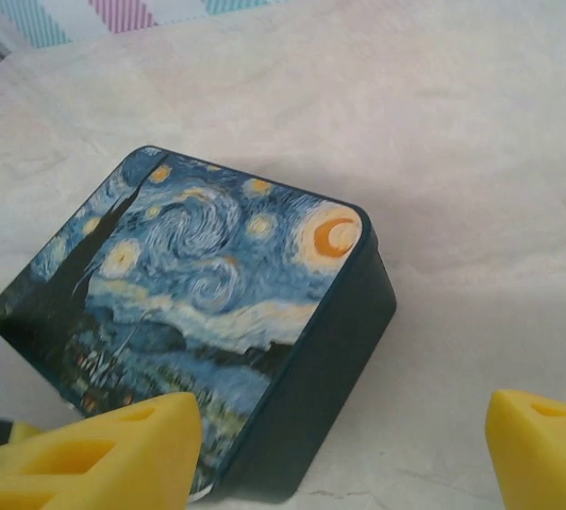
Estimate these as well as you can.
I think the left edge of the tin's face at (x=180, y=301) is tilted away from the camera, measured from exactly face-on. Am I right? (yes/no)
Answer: yes
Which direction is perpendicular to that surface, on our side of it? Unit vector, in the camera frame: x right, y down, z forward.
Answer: [-0.41, -0.50, -0.76]
